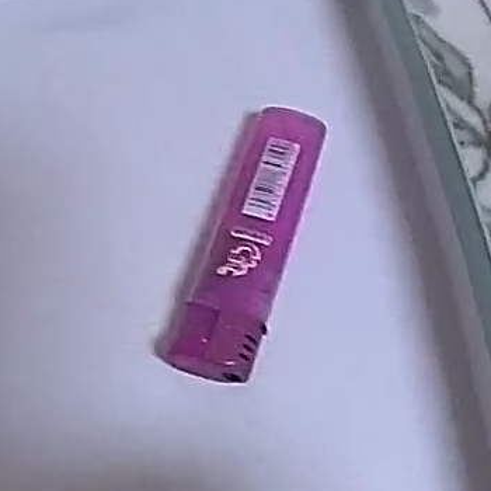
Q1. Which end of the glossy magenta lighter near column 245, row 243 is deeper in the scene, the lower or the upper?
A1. The upper end

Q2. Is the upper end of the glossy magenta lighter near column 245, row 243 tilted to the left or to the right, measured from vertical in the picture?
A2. To the right

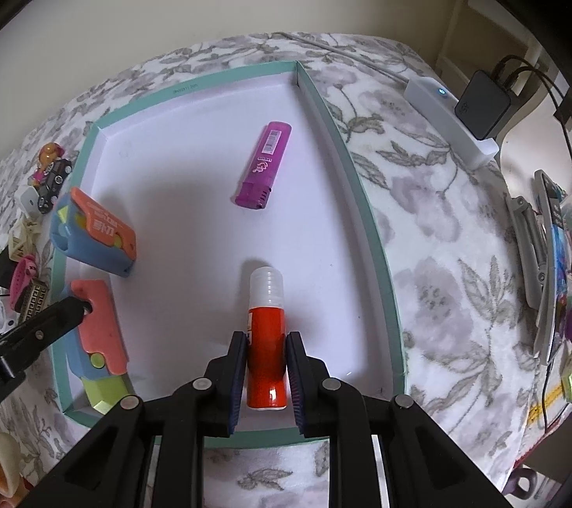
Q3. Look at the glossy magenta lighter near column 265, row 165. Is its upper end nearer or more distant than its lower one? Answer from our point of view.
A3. More distant

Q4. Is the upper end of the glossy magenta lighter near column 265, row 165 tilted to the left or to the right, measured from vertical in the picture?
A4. To the right

